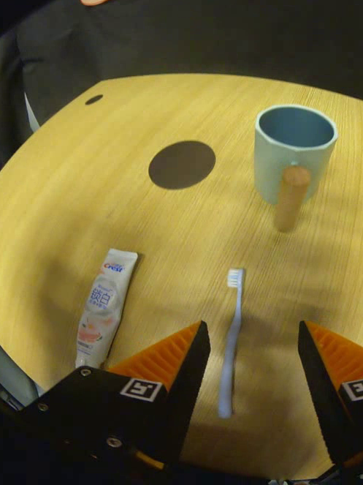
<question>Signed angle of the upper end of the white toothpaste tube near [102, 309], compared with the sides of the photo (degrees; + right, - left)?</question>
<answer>16</answer>
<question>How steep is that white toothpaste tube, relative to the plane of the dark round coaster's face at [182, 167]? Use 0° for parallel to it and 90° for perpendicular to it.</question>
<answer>2°.</answer>
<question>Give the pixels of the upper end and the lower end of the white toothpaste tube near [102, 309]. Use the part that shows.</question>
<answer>[124, 248] and [88, 371]</answer>
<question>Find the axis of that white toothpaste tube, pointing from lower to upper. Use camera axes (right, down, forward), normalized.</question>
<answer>(0.29, -0.89, 0.34)</answer>
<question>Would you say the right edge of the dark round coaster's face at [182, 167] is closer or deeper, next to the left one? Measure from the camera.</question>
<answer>Closer.</answer>
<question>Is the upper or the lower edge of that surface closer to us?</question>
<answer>The lower edge.</answer>
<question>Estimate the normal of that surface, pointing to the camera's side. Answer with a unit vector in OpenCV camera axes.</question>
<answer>(-0.25, -0.37, -0.89)</answer>
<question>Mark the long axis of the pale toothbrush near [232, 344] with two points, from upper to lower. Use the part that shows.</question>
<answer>[242, 268] and [222, 418]</answer>
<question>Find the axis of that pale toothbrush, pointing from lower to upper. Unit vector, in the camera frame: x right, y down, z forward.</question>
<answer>(0.22, -0.91, 0.35)</answer>
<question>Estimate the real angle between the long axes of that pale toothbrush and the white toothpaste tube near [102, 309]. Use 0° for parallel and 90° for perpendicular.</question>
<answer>4°.</answer>
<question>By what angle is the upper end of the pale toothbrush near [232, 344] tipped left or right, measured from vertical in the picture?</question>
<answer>Right by 8°.</answer>
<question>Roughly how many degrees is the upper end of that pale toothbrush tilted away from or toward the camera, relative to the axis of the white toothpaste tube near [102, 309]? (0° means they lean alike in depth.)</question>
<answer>Toward the camera by 1°.</answer>
